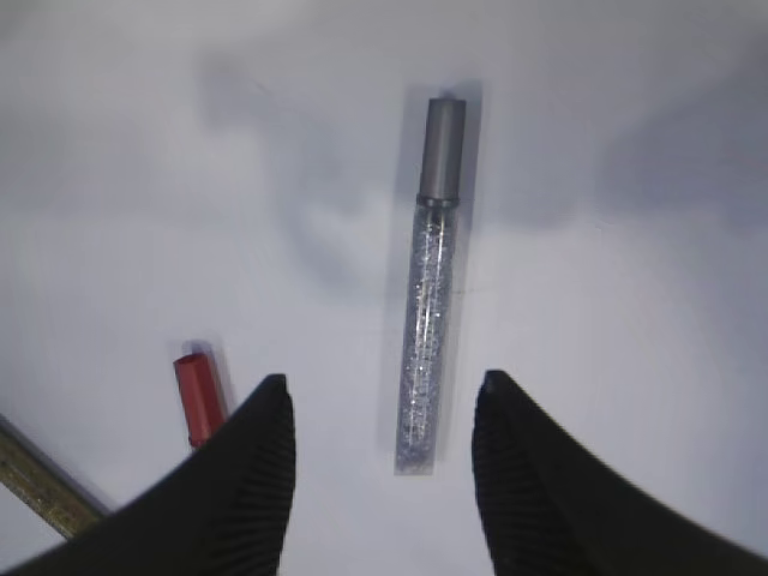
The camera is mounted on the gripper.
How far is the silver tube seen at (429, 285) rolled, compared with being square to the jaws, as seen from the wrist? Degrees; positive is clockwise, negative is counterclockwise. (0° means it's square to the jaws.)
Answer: 3
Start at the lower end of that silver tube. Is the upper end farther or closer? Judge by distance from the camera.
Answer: Closer.
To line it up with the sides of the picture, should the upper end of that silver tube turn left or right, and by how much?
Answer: Turn it left by 5 deg.
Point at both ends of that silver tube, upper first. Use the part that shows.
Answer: (444, 98) and (414, 475)
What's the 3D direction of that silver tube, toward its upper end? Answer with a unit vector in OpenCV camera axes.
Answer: x=0.05, y=-0.93, z=-0.38
